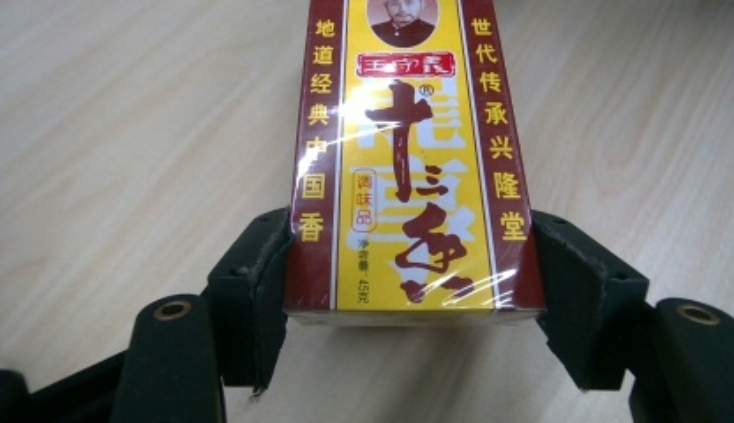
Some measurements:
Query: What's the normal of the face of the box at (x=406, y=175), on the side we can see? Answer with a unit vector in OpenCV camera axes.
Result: x=-0.03, y=-0.34, z=-0.94
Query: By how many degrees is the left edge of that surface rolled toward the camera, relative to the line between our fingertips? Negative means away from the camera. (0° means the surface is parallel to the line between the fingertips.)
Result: -1
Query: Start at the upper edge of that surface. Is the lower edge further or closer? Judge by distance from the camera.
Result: Closer.
